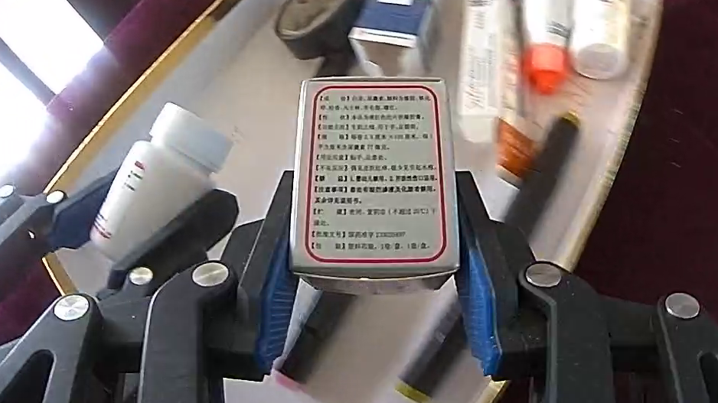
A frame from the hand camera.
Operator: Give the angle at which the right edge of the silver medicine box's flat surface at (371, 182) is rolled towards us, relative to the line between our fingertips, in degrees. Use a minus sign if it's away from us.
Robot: 3
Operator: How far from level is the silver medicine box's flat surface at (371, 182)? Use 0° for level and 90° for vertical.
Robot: 9°
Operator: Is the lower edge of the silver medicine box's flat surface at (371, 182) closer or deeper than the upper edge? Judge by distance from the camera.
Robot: closer
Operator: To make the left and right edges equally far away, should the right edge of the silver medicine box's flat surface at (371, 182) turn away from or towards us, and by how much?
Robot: turn it away from us by 3°
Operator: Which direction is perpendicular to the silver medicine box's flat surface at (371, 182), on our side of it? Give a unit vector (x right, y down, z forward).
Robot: (-0.08, -0.30, -0.95)
